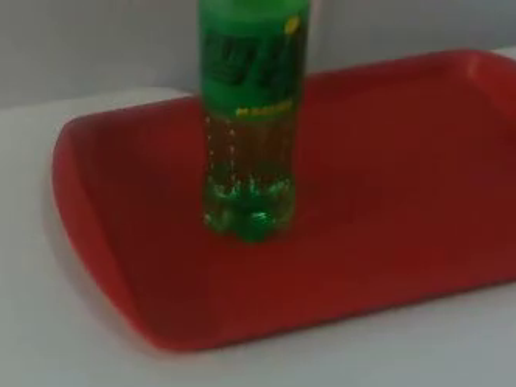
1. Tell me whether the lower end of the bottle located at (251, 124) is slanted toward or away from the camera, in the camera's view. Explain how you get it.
Ends: lower (247, 240); upper (255, 0)
Axis, upper to lower (right, down, forward): x=-0.02, y=0.73, z=0.69
Result: Away from the camera
